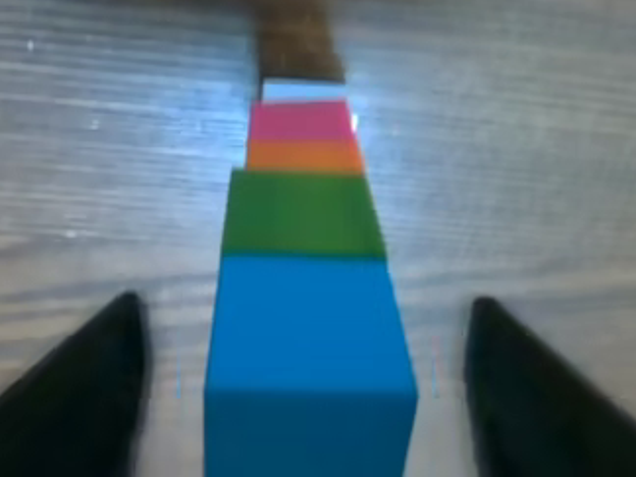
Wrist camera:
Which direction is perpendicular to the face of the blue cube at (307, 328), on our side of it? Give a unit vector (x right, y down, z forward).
(0.04, -0.82, -0.57)

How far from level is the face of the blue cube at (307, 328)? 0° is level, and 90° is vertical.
87 deg

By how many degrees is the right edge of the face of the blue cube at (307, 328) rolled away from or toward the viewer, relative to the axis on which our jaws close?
away by 1 deg

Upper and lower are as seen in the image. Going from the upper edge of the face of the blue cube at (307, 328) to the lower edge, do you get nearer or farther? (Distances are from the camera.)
nearer

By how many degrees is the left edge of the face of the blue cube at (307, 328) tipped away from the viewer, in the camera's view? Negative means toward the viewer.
-3

